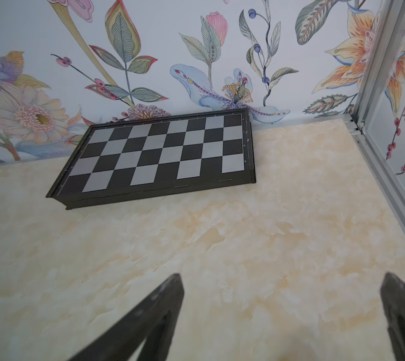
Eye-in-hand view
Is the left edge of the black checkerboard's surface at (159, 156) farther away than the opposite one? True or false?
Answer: true
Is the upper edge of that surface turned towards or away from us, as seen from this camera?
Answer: away from us
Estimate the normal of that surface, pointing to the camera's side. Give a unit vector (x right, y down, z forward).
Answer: (-0.29, -0.60, -0.74)
